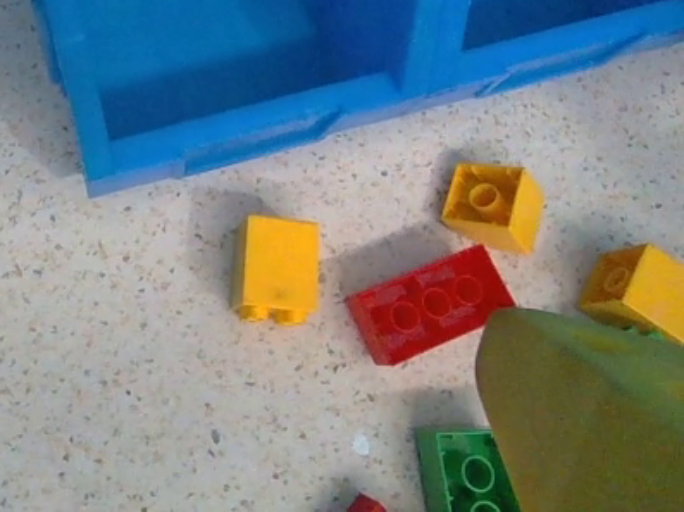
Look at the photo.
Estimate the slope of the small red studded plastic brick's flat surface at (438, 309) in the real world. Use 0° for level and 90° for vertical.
7°
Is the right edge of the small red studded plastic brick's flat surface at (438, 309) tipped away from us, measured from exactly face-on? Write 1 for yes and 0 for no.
1
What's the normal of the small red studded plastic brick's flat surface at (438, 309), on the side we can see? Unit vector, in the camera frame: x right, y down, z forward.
(0.20, -0.20, -0.96)
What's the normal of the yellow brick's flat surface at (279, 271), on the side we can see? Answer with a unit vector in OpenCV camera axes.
(0.30, -0.14, -0.94)
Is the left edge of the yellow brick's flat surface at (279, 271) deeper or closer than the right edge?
Closer
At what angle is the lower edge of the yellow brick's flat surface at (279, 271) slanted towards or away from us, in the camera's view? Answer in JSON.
{"direction": "towards", "degrees": 7}
